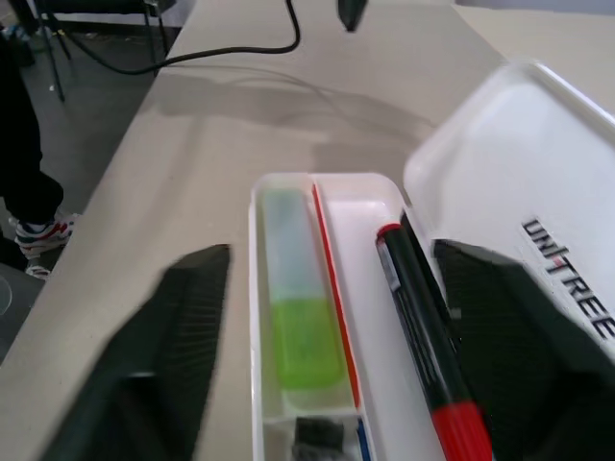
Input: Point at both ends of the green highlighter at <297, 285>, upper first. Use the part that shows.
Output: <284, 187> and <310, 390>
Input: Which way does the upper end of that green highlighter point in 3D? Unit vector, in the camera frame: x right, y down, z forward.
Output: (-0.13, -0.74, 0.66)
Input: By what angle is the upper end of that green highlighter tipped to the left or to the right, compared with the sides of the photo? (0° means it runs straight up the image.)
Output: left by 7°
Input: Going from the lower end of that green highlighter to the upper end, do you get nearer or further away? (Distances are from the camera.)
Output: further away
